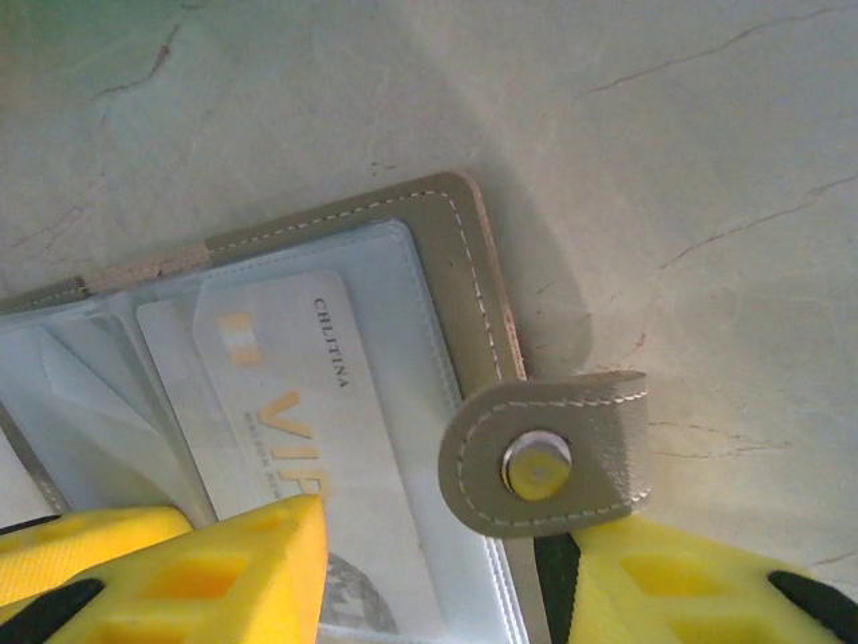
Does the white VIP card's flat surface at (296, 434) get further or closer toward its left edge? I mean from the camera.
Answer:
further
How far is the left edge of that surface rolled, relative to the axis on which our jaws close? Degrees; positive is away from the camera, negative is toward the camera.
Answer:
18
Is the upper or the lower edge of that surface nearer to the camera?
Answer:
the upper edge
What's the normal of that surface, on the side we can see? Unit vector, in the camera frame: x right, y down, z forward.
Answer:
[-0.31, 0.34, -0.89]
